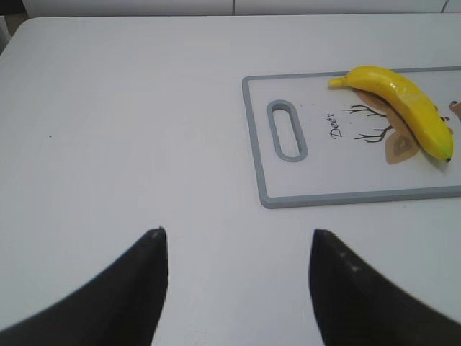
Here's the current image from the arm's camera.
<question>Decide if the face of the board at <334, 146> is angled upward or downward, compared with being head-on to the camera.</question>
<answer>up</answer>
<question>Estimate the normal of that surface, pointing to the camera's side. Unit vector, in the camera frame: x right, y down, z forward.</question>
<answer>[0.01, -0.62, -0.79]</answer>
